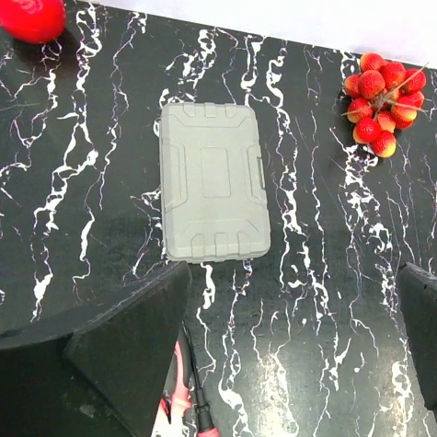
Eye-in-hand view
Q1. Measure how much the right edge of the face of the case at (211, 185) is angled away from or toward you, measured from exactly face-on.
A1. Away by 3 degrees

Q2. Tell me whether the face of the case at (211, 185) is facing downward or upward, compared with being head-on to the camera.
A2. Up

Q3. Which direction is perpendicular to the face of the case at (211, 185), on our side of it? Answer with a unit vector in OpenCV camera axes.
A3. x=0.06, y=-0.31, z=-0.95

